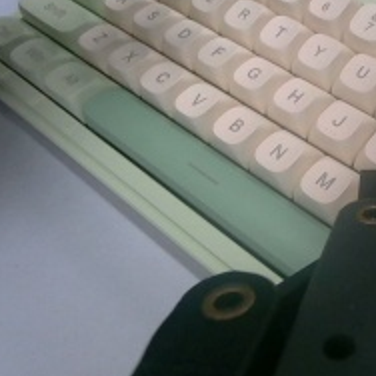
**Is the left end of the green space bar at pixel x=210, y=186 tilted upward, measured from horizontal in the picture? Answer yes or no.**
Yes.

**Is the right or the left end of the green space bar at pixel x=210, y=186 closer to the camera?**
Right.

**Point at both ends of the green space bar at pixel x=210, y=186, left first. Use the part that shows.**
x=89, y=100 and x=315, y=259

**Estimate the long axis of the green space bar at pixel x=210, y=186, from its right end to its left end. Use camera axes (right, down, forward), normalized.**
x=-0.63, y=-0.50, z=0.60

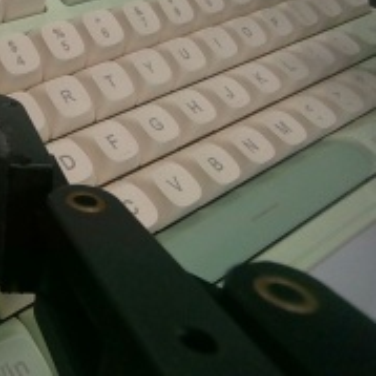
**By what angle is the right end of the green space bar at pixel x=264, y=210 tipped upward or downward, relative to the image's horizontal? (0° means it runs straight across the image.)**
32 degrees up.

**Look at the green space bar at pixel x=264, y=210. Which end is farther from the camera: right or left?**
Right.

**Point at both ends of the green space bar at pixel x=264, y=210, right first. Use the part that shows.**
x=366, y=147 and x=178, y=263

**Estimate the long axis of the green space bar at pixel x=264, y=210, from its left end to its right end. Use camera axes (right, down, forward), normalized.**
x=0.59, y=-0.36, z=0.72

